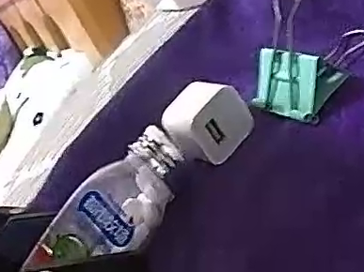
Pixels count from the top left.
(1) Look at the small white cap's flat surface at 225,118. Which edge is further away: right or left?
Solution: The right edge
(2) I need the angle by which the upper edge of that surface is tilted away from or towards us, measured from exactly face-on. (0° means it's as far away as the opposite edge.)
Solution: Towards us by 7 deg
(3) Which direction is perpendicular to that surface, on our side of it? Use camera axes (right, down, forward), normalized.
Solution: x=0.44, y=0.12, z=-0.89
